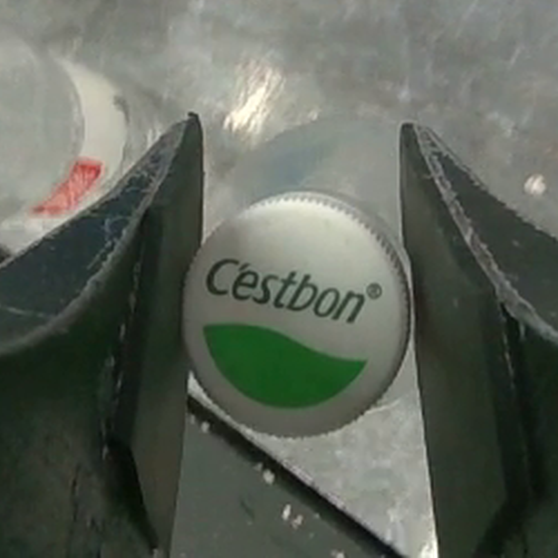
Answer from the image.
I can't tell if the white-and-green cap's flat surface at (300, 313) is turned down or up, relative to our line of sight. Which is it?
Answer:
Down
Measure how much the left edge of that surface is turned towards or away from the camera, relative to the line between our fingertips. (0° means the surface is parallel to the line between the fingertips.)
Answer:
Away from the camera by 3 deg
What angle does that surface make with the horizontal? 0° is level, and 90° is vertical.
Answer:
9 deg
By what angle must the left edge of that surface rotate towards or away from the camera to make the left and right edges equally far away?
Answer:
Turn it towards the camera by 4 deg
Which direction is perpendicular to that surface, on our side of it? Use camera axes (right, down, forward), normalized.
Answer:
(-0.10, 0.16, -0.98)
